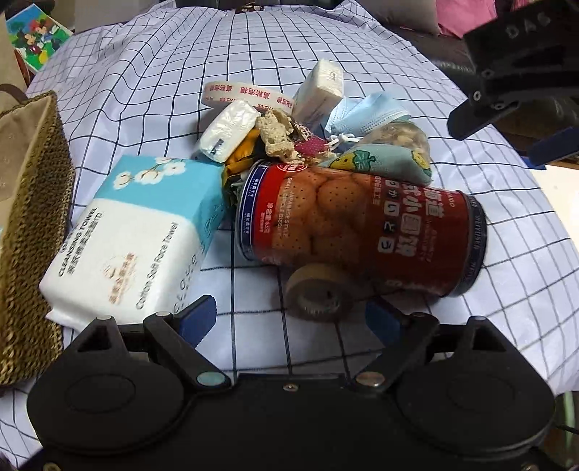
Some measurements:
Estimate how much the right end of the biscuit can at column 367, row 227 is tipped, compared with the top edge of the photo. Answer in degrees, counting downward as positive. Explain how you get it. Ends: right column 484, row 256; left column 248, row 202
Result: 13
